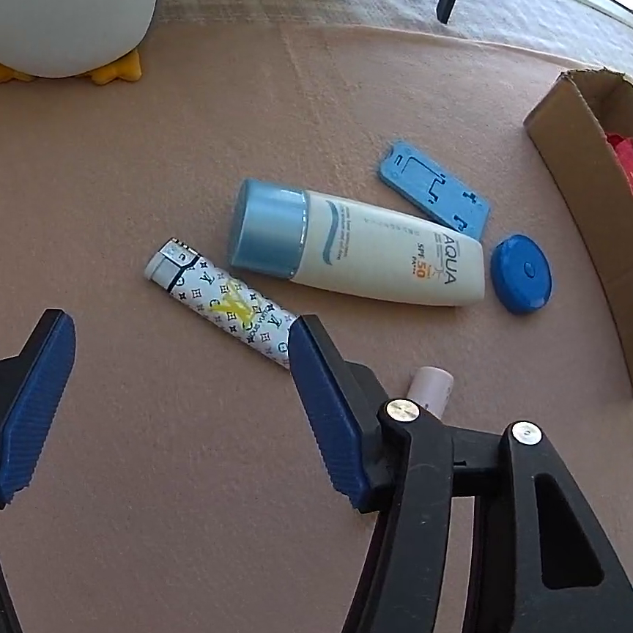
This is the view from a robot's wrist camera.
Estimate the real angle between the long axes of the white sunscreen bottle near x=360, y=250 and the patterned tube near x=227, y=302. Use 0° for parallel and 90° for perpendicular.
25 degrees
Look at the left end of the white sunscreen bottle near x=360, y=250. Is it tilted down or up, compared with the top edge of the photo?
Up
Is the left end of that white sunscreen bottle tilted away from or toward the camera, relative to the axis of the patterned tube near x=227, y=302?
Toward the camera
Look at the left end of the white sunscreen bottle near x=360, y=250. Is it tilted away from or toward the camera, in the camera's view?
Toward the camera
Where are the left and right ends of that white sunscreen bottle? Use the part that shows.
x=232, y=220 and x=487, y=280
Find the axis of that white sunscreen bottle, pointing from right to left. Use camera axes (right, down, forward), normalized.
x=-0.91, y=-0.18, z=-0.36
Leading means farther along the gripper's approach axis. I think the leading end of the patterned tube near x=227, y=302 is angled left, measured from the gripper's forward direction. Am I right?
Yep
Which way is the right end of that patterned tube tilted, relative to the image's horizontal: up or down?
Down
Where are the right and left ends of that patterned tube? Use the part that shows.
x=299, y=352 and x=156, y=251
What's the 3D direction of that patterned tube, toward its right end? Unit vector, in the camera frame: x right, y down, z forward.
x=0.81, y=0.56, z=0.17
